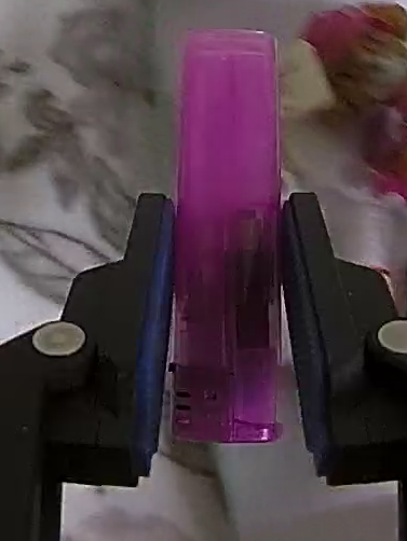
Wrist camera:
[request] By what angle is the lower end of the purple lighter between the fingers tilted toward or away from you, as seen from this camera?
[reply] toward by 6°
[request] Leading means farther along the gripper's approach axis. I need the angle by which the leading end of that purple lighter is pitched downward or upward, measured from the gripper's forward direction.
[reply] up by 53°
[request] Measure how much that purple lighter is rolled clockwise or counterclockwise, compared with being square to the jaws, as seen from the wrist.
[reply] CW by 1°
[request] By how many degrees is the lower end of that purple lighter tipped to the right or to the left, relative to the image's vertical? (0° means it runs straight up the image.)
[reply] left by 1°
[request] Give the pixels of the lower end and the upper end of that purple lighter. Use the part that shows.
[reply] column 223, row 444 and column 230, row 29
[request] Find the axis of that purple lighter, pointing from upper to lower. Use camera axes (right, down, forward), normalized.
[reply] x=-0.02, y=1.00, z=-0.04
